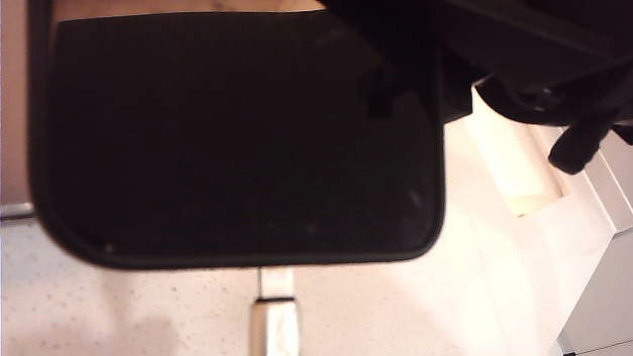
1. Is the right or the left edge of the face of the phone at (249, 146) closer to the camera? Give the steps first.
Normal (right, down, forward): [0.47, -0.21, -0.86]
Result: Left
